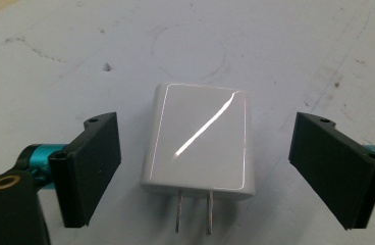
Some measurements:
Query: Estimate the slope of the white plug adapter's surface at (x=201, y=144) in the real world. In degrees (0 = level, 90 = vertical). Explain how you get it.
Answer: Normal (right, down, forward): [0.05, -0.42, -0.90]
Up: [0.08, -0.44, -0.89]
Result: 2 degrees
